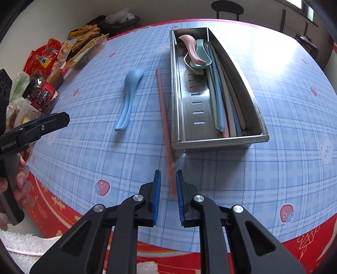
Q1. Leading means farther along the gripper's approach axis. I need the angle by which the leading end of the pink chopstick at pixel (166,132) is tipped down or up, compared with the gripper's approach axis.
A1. Up by 52°.

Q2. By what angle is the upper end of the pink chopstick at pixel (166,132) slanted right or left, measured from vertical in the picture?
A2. Left by 8°.

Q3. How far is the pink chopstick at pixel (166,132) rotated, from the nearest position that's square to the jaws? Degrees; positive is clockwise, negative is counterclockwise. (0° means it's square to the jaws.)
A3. -9

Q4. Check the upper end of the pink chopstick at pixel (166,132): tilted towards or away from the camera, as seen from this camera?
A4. Away.

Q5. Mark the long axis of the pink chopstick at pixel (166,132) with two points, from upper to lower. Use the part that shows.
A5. (157,67) and (174,198)

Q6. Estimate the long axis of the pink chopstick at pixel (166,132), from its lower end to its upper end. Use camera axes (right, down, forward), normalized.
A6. [-0.13, -0.91, 0.40]

